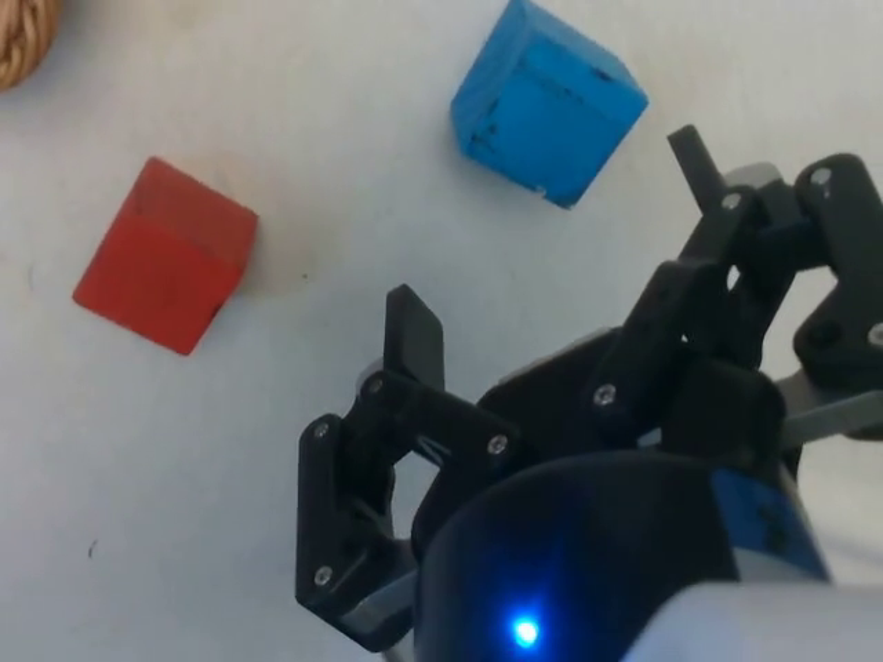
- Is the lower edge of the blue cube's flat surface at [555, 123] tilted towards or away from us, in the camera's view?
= away
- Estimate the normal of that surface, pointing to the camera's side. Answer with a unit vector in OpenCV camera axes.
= (0.02, 0.54, -0.84)
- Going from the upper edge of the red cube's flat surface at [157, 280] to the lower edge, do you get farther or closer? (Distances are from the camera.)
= farther
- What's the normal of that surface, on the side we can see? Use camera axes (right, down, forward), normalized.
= (0.08, 0.55, -0.83)
